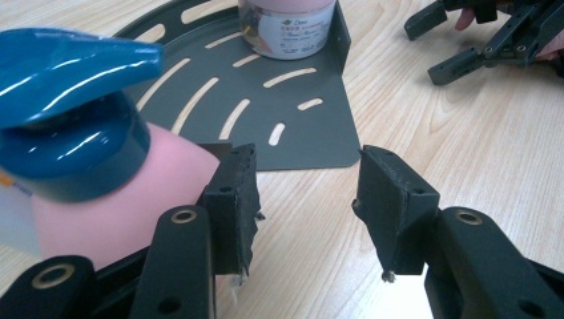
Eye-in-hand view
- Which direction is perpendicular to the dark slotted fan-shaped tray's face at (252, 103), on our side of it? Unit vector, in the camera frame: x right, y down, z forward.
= (0.04, -0.52, -0.85)
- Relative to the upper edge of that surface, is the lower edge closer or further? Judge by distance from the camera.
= Closer
